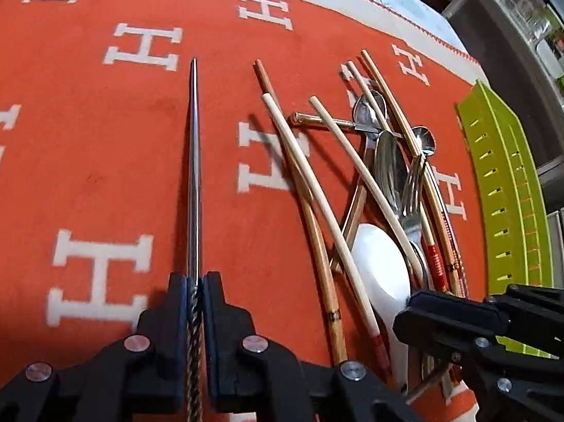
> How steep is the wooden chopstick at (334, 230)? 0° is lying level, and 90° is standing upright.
1 deg
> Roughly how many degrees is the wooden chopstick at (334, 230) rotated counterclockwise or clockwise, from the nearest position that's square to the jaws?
26 deg counterclockwise
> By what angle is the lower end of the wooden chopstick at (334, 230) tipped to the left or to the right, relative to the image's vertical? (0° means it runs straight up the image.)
24 deg to the right
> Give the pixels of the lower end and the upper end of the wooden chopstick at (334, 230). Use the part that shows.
(386, 373) and (263, 94)
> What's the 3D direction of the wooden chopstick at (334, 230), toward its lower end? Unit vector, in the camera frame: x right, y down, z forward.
(0.43, 0.90, -0.08)
